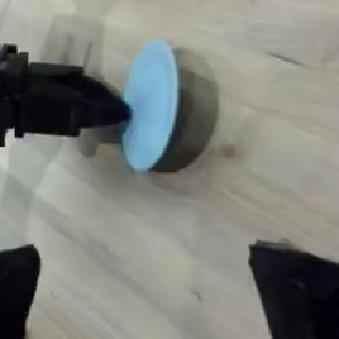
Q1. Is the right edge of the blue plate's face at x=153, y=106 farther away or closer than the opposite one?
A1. closer

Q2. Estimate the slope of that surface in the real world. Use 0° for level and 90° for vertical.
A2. 29 deg

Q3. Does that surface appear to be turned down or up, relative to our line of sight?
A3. up

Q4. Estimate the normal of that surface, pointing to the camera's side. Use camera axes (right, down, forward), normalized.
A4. x=-0.88, y=-0.10, z=-0.46

